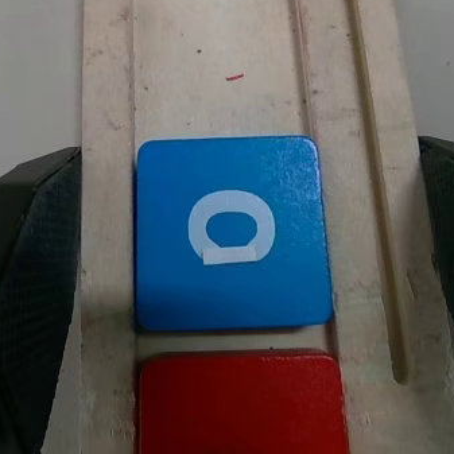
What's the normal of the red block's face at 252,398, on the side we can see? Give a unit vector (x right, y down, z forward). (0.03, -0.23, -0.97)
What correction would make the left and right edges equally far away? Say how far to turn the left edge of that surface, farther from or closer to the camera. turn it 4 degrees farther from the camera
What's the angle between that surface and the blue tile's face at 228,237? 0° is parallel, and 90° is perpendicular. 8 degrees
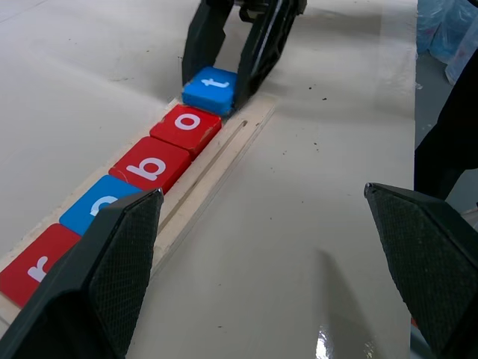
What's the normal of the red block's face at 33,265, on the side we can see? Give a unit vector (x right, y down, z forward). (-0.05, -0.60, -0.80)
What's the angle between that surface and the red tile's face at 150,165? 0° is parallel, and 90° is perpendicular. 6 degrees
